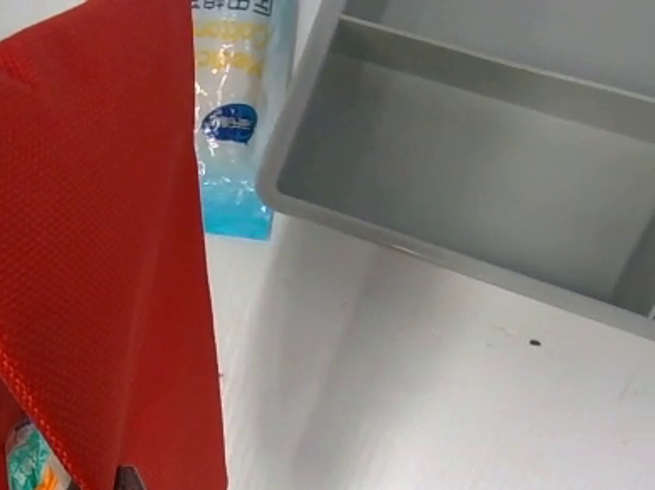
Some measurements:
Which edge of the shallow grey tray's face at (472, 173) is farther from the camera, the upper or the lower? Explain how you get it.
Normal (right, down, forward): x=0.05, y=-0.09, z=-0.99
Result: Upper
